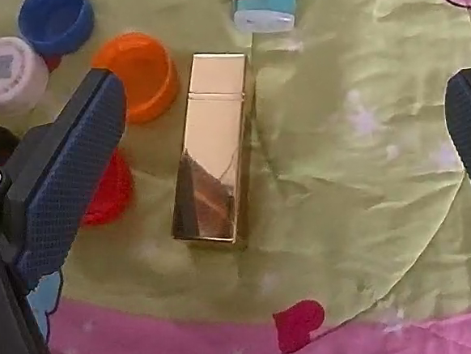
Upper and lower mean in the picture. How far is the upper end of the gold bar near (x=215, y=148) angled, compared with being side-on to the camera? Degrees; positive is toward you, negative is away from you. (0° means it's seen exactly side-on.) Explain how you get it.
Ends: upper (x=224, y=51); lower (x=207, y=245)
Axis, lower to upper (right, down, forward): (0.07, -0.95, 0.29)
Result: -21
